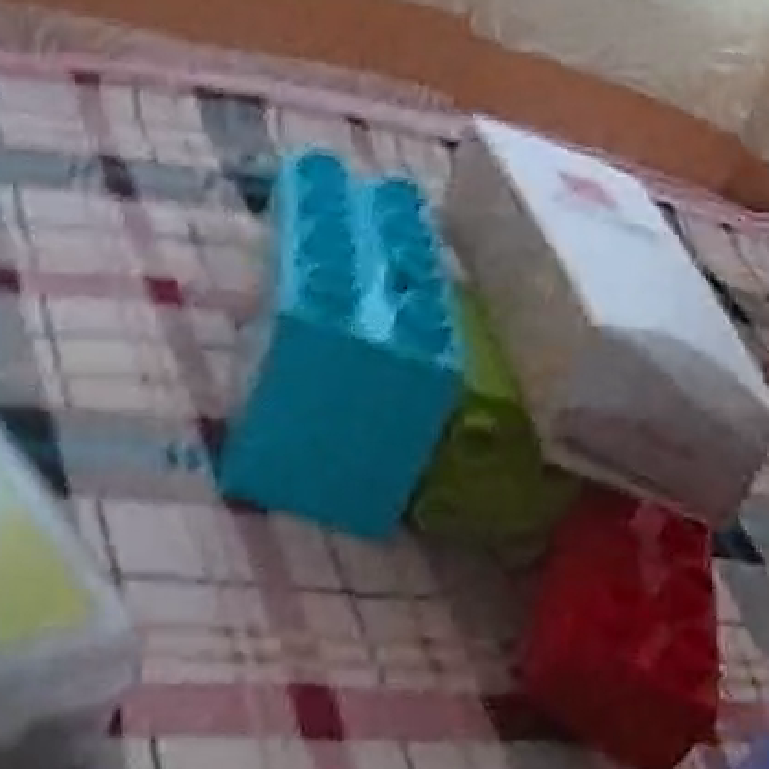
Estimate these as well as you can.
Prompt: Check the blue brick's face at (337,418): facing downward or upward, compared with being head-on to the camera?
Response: down

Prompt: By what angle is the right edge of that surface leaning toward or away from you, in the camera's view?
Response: 0°

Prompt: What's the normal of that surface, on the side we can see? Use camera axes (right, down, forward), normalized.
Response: [0.03, 0.51, -0.86]

